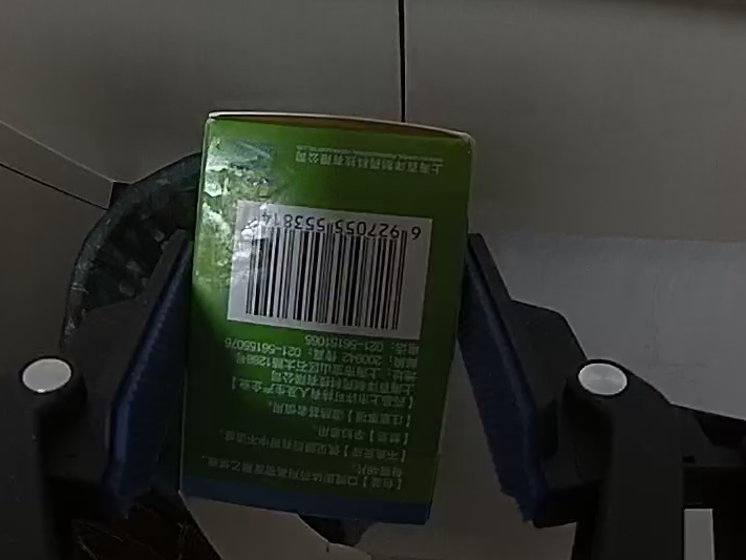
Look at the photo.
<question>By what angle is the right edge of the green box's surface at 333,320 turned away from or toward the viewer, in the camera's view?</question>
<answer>4° toward.</answer>
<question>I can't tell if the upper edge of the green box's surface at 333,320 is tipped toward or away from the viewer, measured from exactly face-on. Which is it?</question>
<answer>Toward.</answer>
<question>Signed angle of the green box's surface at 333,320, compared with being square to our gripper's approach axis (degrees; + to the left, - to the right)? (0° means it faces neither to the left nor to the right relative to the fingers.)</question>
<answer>4</answer>
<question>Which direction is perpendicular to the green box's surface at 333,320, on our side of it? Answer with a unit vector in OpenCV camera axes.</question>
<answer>x=0.00, y=0.14, z=-0.99</answer>
